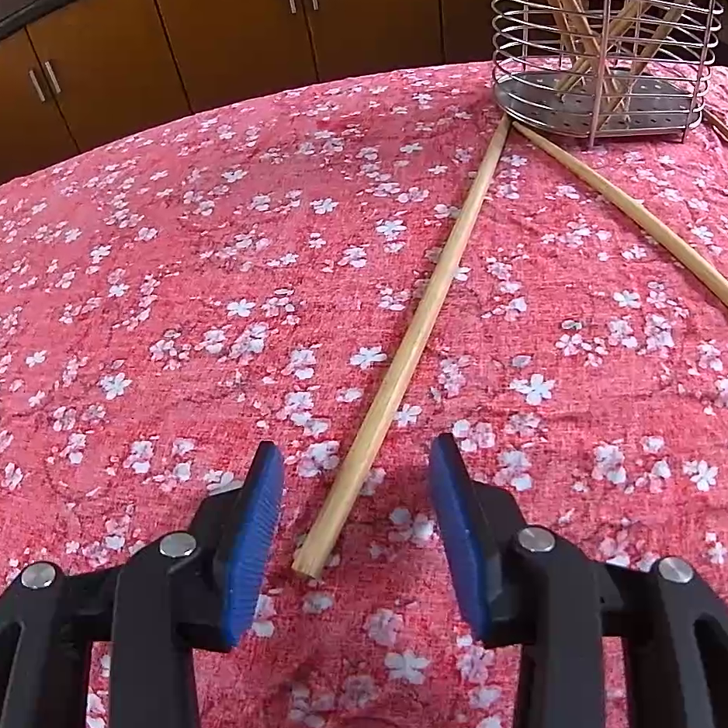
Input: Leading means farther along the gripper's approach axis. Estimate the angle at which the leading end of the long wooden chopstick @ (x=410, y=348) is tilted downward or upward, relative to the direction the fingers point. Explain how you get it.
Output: Ends: upper (x=507, y=116); lower (x=303, y=574)
Axis, lower to upper (right, down, forward): x=0.39, y=-0.77, z=0.50
Fingers: x=-0.03, y=-0.33, z=0.94
Result: 39 degrees upward
